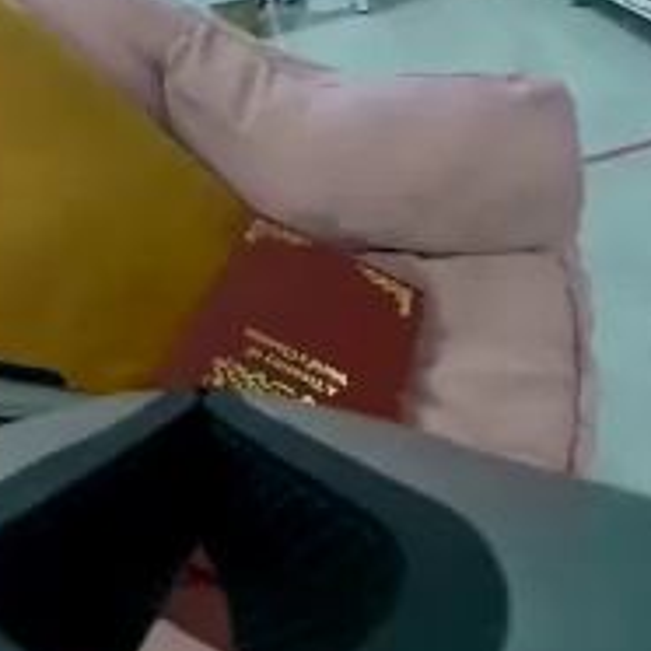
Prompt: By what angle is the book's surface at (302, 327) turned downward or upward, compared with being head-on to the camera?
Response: 27 degrees up.

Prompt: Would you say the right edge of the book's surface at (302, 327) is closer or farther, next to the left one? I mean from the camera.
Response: Farther.

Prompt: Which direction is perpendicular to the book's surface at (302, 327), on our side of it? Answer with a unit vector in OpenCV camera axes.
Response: x=0.32, y=-0.45, z=-0.84

